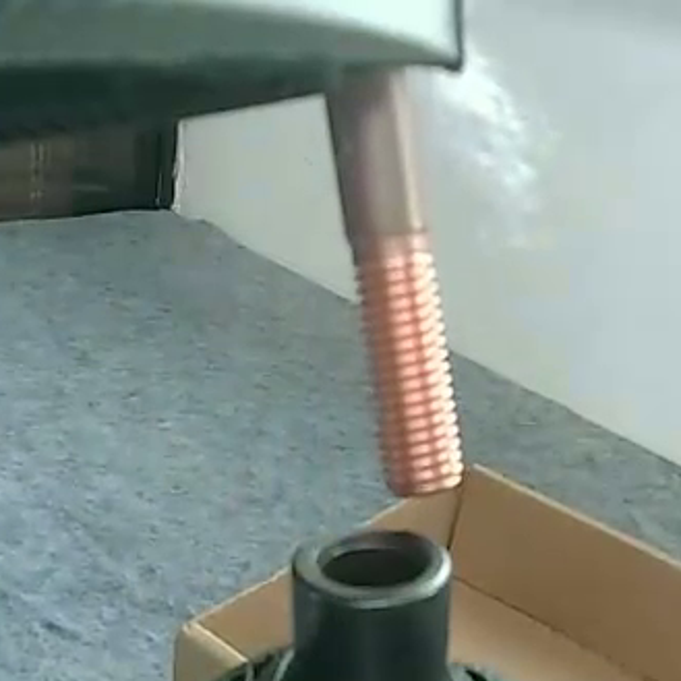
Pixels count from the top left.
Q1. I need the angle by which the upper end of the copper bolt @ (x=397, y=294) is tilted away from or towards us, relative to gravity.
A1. 23° away from us

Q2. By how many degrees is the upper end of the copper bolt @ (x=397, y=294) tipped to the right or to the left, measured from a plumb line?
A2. 20° to the left

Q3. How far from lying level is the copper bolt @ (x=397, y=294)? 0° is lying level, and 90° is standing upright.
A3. 61°

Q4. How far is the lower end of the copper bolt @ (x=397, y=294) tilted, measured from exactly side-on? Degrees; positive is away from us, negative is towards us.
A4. -4

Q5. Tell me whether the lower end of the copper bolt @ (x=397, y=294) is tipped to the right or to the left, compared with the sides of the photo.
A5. to the right

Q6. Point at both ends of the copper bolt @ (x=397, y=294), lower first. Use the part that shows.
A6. (x=428, y=493) and (x=363, y=73)

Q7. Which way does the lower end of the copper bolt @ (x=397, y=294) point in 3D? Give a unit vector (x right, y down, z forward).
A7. (0.16, 0.99, -0.04)

